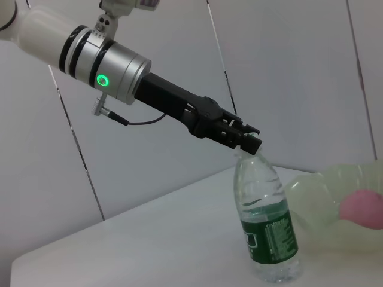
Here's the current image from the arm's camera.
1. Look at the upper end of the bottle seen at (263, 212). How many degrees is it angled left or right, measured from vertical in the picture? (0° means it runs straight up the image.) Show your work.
Ends: upper (245, 147); lower (282, 283)
Result: 15 degrees left
